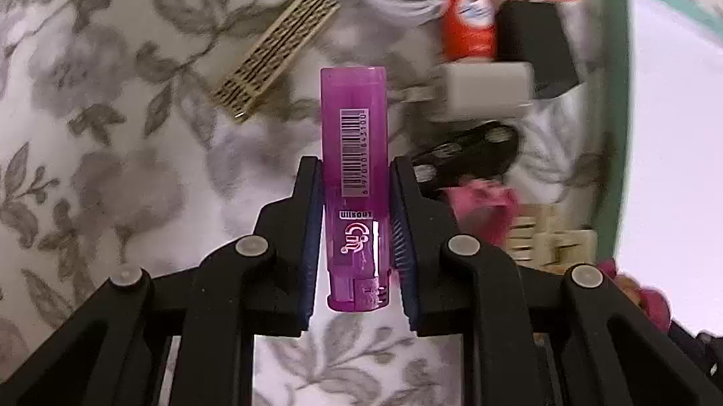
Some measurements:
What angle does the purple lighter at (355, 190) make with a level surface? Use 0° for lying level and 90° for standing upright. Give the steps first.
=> Ends: upper (351, 66); lower (359, 312)
Axis, lower to upper (right, down, forward): (-0.03, -0.95, -0.31)
Up: (0.12, 0.02, -0.99)
Result: 17 deg.
